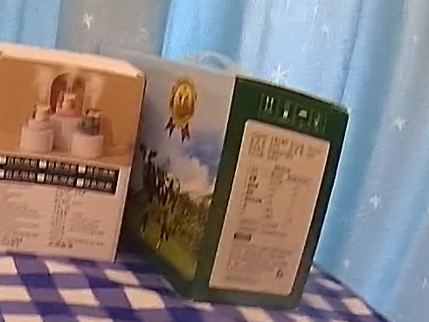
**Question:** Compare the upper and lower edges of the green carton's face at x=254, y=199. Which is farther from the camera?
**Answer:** the lower edge

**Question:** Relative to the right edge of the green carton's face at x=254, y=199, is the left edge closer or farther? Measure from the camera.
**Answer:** closer

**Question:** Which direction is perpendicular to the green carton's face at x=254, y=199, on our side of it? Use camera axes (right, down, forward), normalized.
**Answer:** x=0.49, y=0.24, z=-0.84

